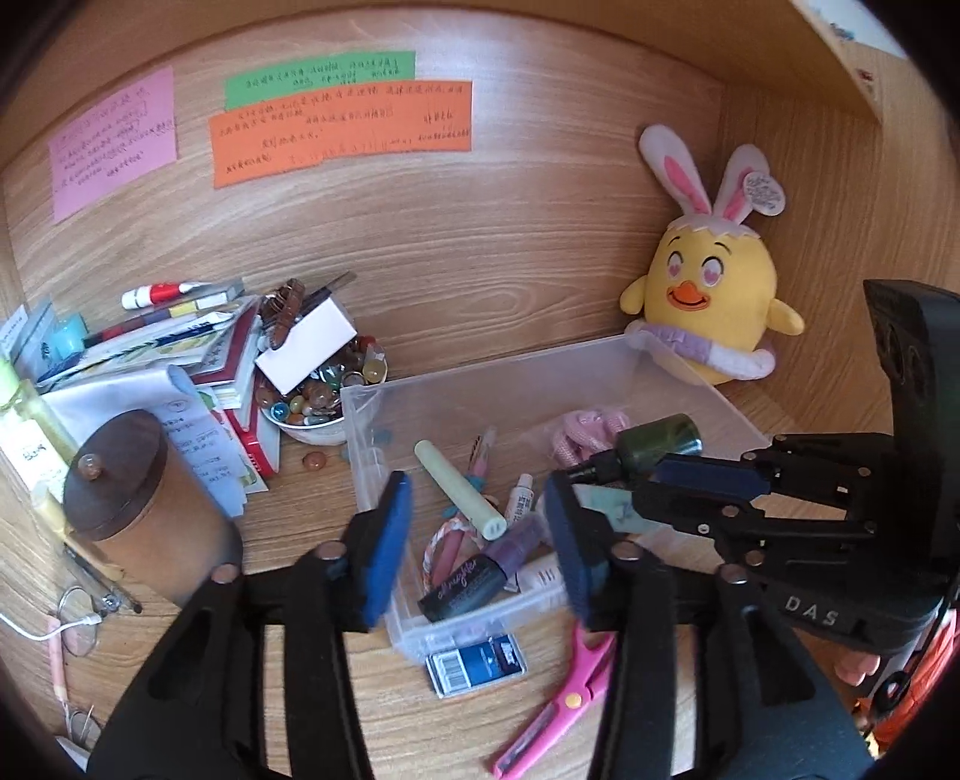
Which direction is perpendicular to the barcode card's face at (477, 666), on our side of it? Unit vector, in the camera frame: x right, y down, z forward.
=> x=0.02, y=-0.77, z=-0.64
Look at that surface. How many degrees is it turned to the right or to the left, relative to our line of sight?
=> to the right by 1 deg
